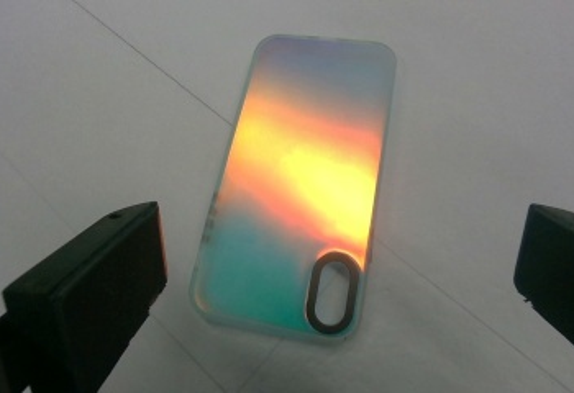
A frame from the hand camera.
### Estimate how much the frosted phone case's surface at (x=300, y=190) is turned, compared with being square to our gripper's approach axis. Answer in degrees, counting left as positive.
6

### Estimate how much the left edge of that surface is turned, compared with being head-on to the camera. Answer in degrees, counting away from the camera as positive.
5

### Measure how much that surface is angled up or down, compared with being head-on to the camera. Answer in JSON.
{"direction": "up", "degrees": 18}

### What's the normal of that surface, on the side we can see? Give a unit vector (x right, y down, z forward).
(-0.13, -0.30, -0.95)

